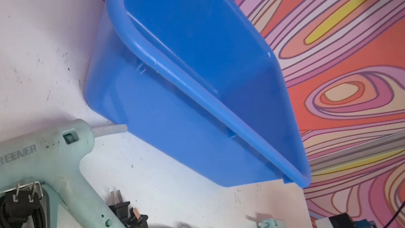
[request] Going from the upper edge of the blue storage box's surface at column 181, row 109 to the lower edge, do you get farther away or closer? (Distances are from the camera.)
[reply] farther away
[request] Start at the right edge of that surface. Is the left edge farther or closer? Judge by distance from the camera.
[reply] farther
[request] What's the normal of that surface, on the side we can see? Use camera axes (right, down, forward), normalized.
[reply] (-0.08, 0.80, -0.59)
